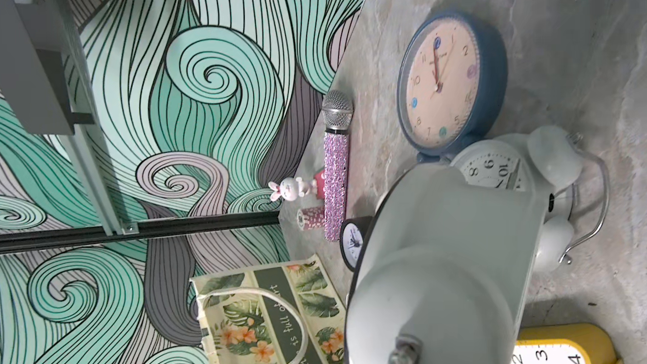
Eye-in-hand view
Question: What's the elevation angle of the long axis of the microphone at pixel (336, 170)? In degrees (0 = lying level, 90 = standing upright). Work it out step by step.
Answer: Ends: upper (338, 90); lower (334, 241)
Axis, lower to upper (right, down, forward): (0.03, -0.96, -0.28)
Up: (-0.90, 0.03, -0.44)
Result: 4°

